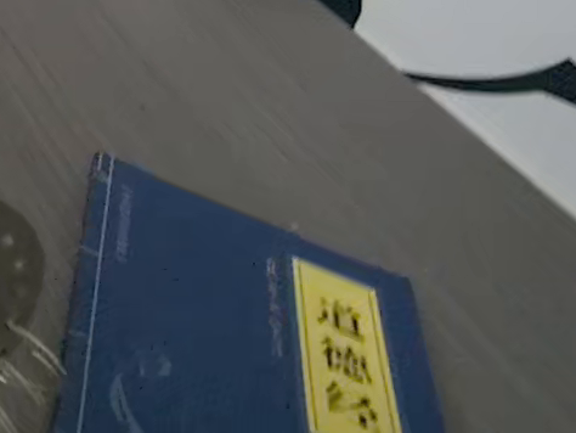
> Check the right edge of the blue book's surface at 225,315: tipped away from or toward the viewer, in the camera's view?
Away from the viewer.
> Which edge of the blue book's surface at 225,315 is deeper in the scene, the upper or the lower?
The upper edge.
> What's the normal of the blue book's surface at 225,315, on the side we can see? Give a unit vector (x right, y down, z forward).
(0.32, -0.71, -0.62)
